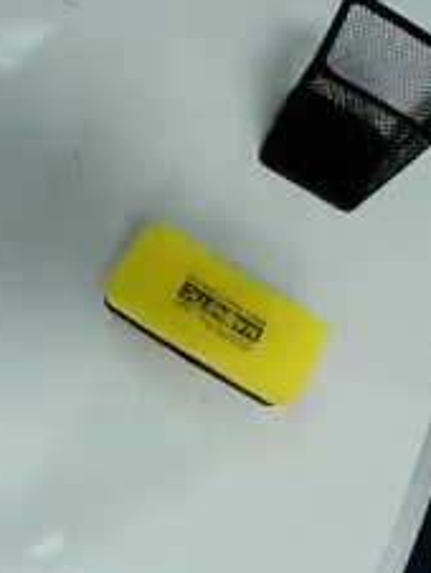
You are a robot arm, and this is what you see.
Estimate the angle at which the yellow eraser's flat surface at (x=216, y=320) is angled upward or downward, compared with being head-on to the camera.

12° up

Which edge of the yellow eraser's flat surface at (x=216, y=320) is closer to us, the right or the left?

left

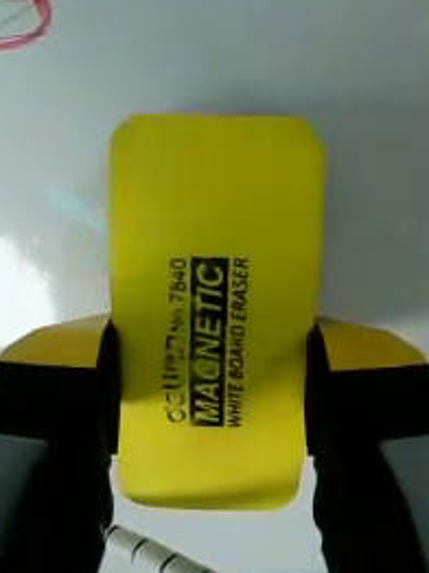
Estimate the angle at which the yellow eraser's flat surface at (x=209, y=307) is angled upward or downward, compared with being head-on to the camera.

17° down

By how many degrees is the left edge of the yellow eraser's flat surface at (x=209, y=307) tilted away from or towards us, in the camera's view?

2° away

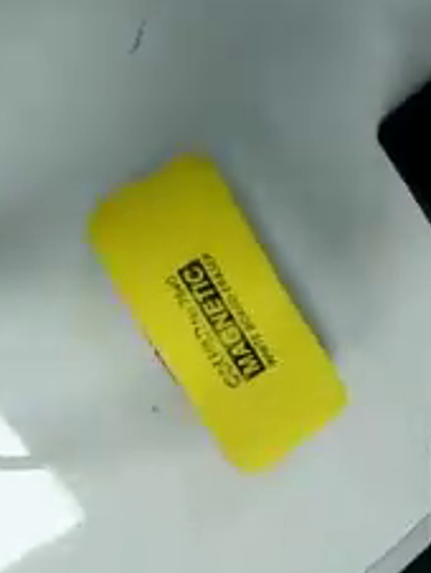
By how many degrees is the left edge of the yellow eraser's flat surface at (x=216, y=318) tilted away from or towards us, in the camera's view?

13° towards

